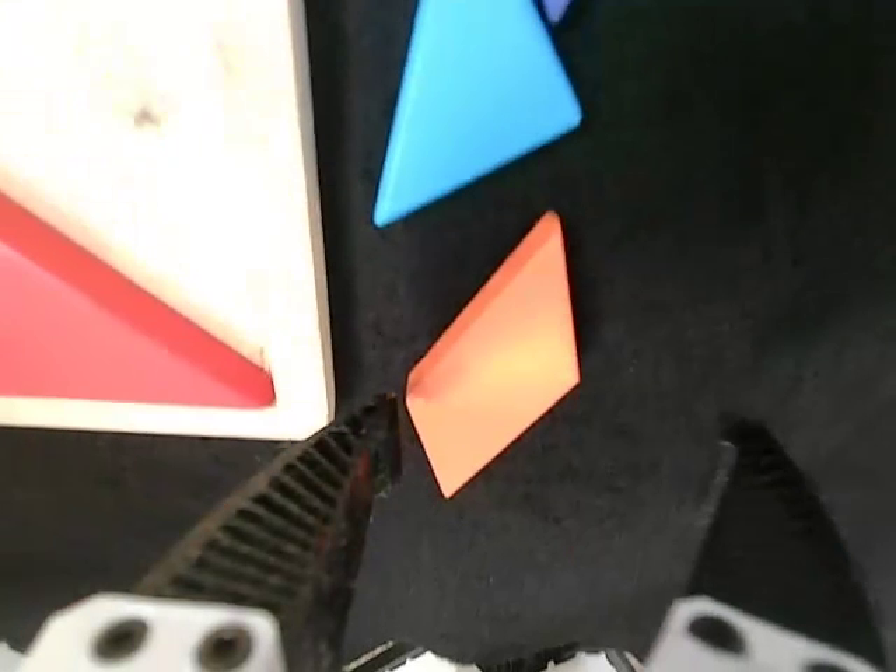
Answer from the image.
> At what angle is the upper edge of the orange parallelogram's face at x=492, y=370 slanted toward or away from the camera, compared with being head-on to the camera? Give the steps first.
Normal (right, down, forward): (-0.04, 0.64, -0.76)
Result: 43 deg toward the camera
